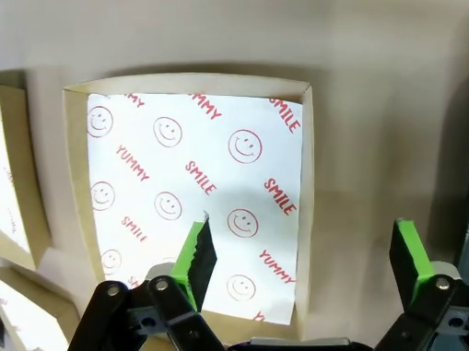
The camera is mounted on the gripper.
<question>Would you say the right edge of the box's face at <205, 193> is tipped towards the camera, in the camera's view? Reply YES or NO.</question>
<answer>YES</answer>
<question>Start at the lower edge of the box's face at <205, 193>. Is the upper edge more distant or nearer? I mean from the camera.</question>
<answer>Nearer</answer>
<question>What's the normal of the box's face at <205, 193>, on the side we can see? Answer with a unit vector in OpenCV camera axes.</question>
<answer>(-0.31, 0.31, -0.90)</answer>
